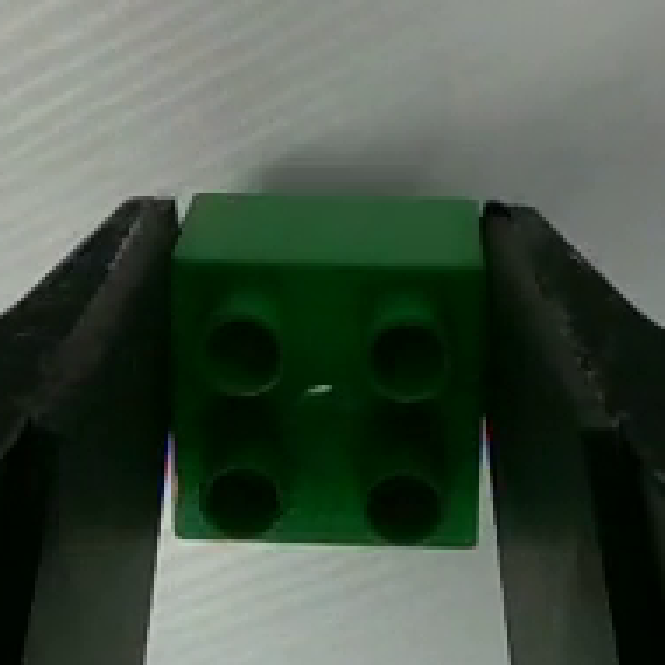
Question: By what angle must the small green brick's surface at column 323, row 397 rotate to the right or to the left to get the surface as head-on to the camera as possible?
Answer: Turn it to the right by 4°

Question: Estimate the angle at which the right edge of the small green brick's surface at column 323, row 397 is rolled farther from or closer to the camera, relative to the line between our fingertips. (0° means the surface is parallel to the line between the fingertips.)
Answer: Closer to the camera by 2°

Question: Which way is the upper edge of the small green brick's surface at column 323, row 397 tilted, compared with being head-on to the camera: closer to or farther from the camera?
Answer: Closer to the camera

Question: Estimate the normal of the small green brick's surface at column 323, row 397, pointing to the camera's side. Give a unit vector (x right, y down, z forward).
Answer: [-0.06, 0.41, -0.91]

